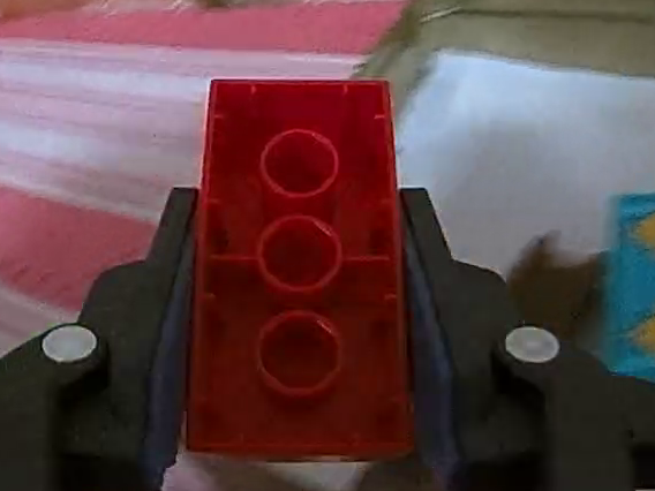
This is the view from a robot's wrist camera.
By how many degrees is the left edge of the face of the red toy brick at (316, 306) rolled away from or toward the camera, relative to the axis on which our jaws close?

2 degrees away.

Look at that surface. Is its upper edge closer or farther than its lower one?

Farther.

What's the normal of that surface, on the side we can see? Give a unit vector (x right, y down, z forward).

(0.01, -0.31, -0.95)

